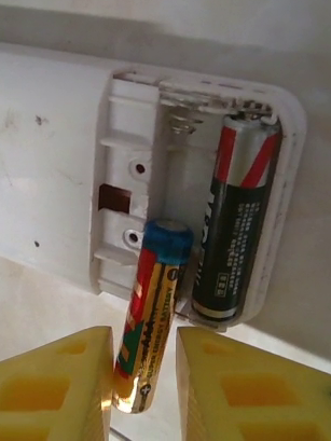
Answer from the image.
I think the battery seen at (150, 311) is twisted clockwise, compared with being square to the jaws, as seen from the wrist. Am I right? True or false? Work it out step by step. Ends: upper (172, 220); lower (125, 412)
Axis, lower to upper (right, down, forward): [0.21, -0.90, -0.37]
Fingers: [-0.05, -0.50, 0.86]
Result: True.
